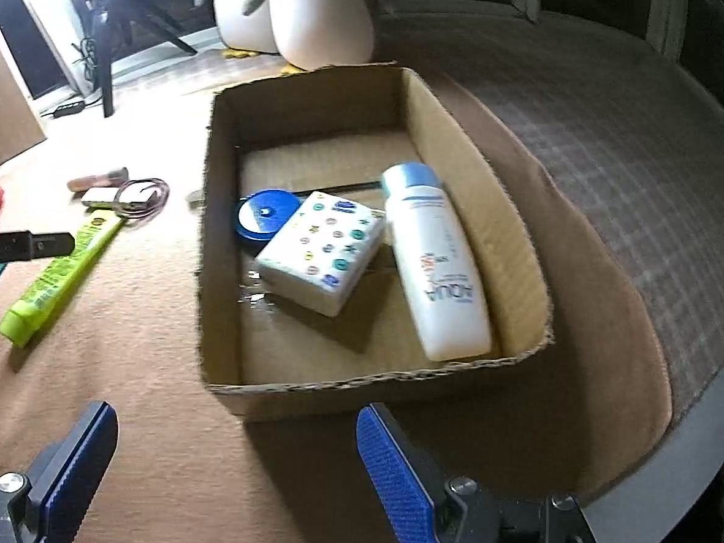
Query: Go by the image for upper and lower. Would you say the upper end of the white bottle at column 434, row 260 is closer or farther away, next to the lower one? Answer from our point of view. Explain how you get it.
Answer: Ends: upper column 401, row 163; lower column 457, row 360
Axis, lower to upper (right, down, forward): (-0.12, -0.81, 0.57)
Result: farther away
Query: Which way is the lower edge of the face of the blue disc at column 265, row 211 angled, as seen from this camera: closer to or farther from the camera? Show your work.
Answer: Normal (right, down, forward): (0.02, -0.56, -0.83)
Result: closer to the camera
